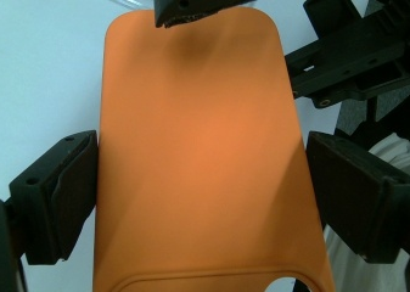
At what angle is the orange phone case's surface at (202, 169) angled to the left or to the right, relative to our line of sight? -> 5° right
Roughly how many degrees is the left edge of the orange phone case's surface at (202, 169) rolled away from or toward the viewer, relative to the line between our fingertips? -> 1° toward
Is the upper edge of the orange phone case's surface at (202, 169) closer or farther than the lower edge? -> farther
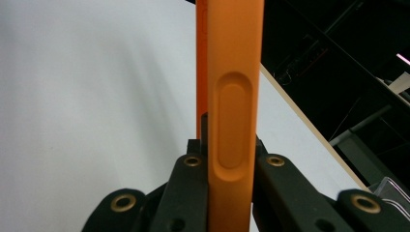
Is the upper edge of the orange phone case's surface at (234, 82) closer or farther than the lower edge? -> closer
